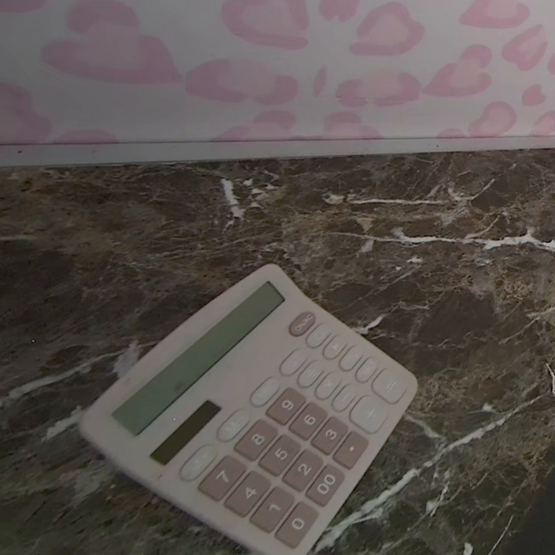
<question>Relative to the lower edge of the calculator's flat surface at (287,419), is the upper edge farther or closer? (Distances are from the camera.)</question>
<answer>Farther.</answer>
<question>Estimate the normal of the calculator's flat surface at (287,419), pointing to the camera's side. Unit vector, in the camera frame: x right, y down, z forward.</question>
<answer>(0.17, -0.43, -0.89)</answer>
